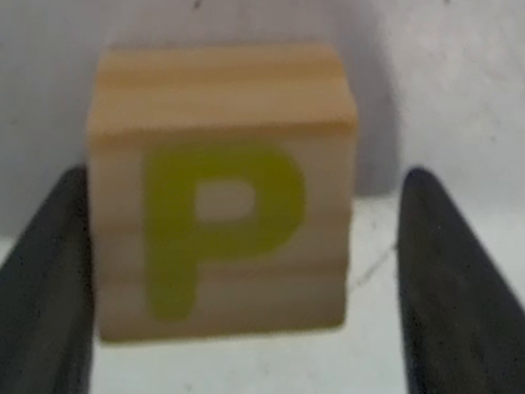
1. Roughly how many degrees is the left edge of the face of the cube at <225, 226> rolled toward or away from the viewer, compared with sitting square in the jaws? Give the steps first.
Normal (right, down, forward): (0.09, 0.66, -0.75)
Line between the fingertips: (1.00, -0.01, 0.00)
Result: Toward by 5°
